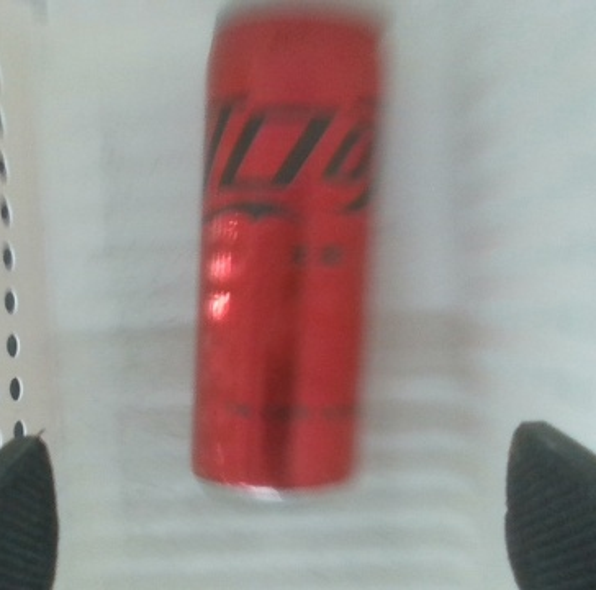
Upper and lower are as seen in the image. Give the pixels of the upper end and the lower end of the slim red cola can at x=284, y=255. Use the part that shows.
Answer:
x=299, y=4 and x=270, y=496
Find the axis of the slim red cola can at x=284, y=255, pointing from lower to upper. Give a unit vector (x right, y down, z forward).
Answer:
(0.06, -1.00, -0.03)
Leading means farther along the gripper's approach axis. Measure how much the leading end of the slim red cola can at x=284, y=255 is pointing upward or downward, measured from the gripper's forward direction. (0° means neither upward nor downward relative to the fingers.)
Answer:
71° upward
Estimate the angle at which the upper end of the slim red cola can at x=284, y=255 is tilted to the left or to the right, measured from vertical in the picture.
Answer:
3° to the right
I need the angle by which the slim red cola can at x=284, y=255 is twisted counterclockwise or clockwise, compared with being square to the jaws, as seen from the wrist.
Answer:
5° clockwise
